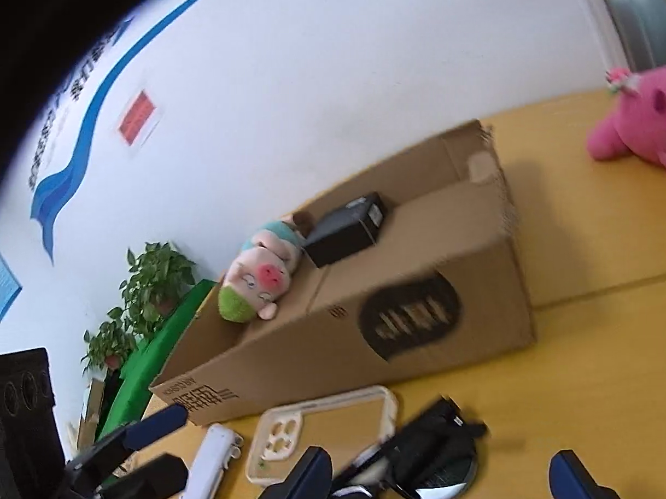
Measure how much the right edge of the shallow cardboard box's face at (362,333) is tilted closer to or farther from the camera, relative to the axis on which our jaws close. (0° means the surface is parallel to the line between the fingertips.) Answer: 2 deg closer to the camera
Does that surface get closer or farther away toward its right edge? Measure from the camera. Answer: closer
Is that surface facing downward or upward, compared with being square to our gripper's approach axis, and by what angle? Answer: 37 deg downward
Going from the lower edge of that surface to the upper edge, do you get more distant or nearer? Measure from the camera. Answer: nearer
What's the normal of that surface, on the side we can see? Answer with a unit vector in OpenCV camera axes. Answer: x=-0.27, y=0.55, z=-0.79
